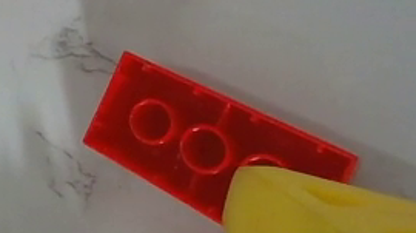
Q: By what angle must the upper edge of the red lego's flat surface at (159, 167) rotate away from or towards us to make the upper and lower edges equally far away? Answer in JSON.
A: {"turn": "none", "degrees": 0}
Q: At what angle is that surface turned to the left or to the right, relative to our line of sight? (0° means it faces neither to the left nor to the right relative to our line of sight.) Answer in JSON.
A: {"direction": "left", "degrees": 14}
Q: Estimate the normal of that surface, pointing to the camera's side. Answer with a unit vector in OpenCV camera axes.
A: x=-0.18, y=-0.07, z=-0.98
